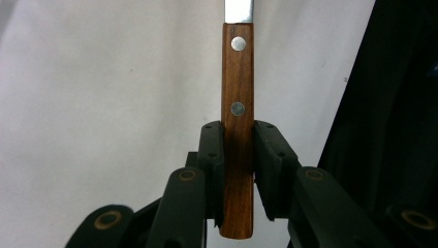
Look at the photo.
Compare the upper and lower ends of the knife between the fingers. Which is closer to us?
upper

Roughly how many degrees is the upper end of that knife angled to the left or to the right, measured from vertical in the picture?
1 degree left

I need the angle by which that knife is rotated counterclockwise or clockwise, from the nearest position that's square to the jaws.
2 degrees CCW

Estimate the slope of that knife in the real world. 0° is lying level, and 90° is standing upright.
5 degrees

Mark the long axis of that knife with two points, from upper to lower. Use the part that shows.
(235, 22) and (240, 239)

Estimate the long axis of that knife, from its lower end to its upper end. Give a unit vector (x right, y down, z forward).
(-0.03, -0.99, -0.11)

